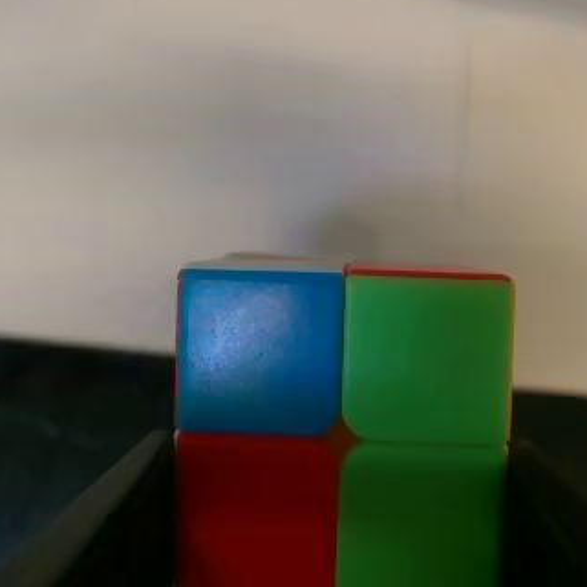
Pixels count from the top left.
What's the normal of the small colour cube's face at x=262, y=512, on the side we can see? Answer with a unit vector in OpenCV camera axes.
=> [-0.10, 0.12, -0.99]
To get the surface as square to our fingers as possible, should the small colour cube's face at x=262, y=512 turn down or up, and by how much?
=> turn it down by 30 deg
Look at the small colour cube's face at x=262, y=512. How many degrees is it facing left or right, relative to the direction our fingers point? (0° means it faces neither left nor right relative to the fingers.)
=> right by 4 deg
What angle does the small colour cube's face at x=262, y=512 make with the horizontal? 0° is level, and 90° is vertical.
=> 22 deg
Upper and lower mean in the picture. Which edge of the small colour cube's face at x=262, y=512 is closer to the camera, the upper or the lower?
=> upper
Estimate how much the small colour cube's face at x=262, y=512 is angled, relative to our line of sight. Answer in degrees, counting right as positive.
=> -9
